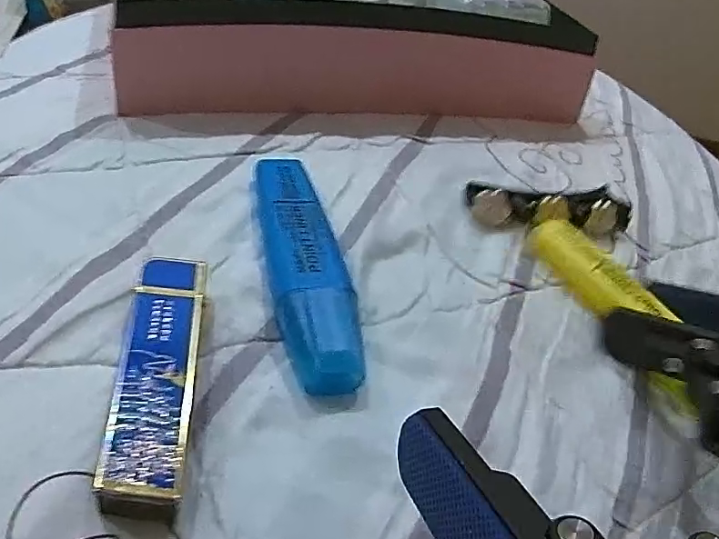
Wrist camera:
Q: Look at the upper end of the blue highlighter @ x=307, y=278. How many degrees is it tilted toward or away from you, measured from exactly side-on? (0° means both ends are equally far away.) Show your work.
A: Ends: upper x=274, y=155; lower x=335, y=402
Axis, lower to upper (right, down, forward): x=-0.24, y=-0.69, z=0.68
Result: away from me by 46°
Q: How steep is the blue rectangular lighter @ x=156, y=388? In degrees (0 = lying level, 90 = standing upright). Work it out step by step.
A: Ends: lower x=134, y=516; upper x=178, y=259
Axis, upper to lower (right, down, forward): x=0.12, y=0.70, z=-0.71
Up: x=0.22, y=-0.71, z=-0.66
Result: 0°
